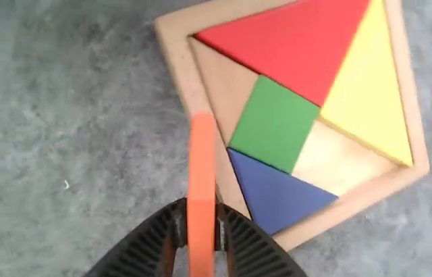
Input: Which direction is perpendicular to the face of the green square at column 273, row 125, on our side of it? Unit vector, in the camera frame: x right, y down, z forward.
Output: x=0.33, y=0.09, z=-0.94
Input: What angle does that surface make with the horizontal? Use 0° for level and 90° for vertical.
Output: 2°
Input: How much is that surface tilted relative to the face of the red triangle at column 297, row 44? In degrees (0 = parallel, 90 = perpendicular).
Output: 1°
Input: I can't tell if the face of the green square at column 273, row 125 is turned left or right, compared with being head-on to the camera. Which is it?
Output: right
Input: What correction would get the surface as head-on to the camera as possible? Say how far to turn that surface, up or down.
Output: turn it up by 4°
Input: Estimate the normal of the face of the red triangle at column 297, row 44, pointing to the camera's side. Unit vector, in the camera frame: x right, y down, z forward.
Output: x=0.34, y=0.08, z=-0.94
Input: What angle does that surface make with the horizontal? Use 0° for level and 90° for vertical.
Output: 1°
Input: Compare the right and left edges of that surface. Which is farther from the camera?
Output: right
